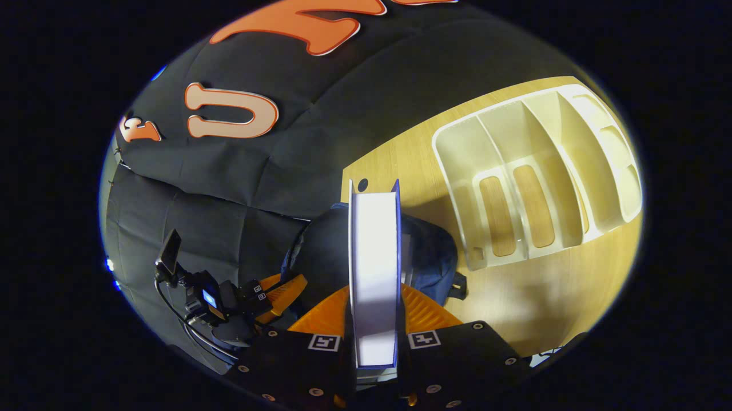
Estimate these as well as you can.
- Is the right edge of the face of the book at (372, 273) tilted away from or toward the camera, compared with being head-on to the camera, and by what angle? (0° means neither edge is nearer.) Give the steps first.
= Normal (right, down, forward): x=0.00, y=-0.19, z=-0.98
Result: away by 2°
